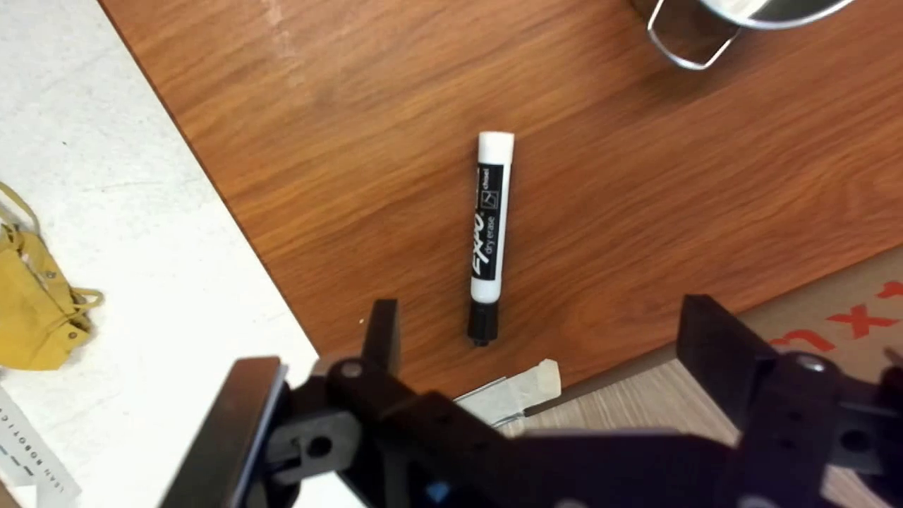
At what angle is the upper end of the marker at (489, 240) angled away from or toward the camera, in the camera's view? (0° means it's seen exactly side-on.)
15 degrees toward
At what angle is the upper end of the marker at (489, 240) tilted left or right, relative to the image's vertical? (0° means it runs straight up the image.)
4 degrees right
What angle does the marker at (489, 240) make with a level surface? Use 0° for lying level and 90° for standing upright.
0 degrees
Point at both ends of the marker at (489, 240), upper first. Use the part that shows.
(496, 132) and (482, 346)
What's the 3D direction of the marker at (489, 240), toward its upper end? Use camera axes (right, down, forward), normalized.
(0.04, -0.96, -0.28)
